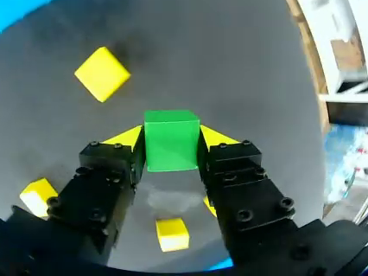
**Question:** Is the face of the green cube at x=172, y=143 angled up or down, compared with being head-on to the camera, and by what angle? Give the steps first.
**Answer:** Normal (right, down, forward): [0.16, 0.39, -0.91]
Result: down by 25°

